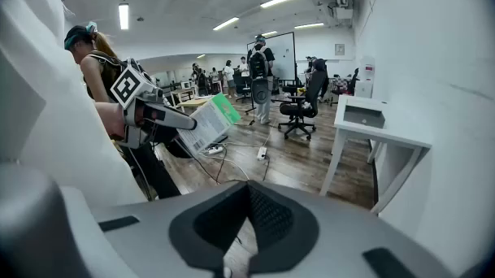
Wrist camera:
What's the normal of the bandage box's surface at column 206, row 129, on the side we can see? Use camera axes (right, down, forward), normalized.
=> x=-0.01, y=0.20, z=-0.98
